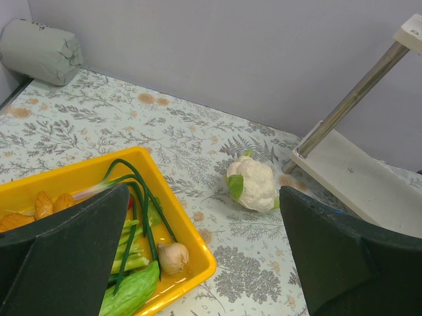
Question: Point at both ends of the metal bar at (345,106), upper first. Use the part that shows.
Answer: (404,45) and (299,154)

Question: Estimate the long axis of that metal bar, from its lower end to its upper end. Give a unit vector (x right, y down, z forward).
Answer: [0.32, -0.59, -0.74]

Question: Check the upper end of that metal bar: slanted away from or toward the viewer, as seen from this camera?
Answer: toward the viewer

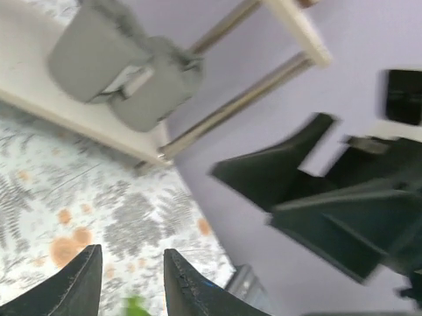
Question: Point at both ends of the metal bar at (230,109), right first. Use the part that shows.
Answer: (309,56) and (163,154)

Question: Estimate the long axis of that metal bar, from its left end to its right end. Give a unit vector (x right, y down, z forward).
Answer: [0.78, -0.46, -0.43]

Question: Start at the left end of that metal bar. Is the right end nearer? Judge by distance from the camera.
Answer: yes

